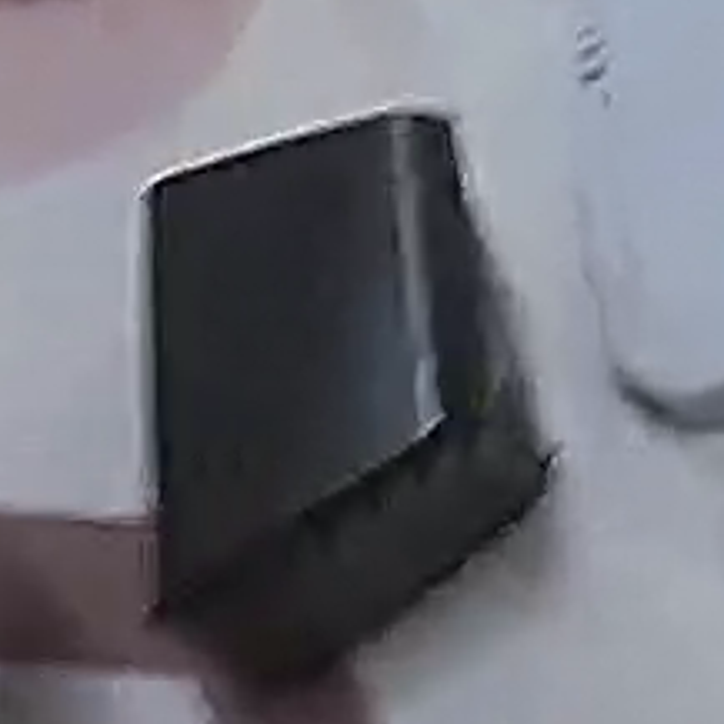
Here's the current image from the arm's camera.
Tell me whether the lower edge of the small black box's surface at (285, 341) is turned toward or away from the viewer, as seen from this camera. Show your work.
Normal (right, down, forward): [-0.41, -0.32, -0.86]
Result: Toward the viewer.
